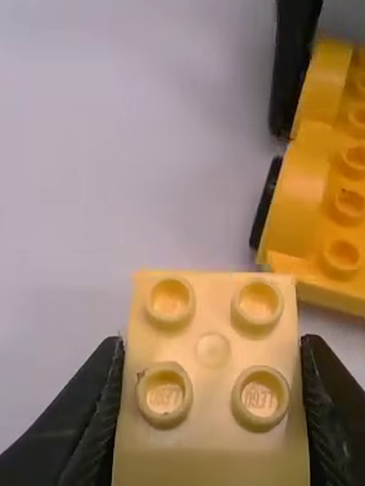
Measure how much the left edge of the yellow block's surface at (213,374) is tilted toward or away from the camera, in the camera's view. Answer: 0 degrees
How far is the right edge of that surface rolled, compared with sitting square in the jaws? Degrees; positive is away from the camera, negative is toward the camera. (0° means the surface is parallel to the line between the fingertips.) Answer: -1
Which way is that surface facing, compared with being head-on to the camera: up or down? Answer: Up
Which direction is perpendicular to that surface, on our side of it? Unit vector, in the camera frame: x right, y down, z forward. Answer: x=-0.06, y=-0.47, z=-0.88
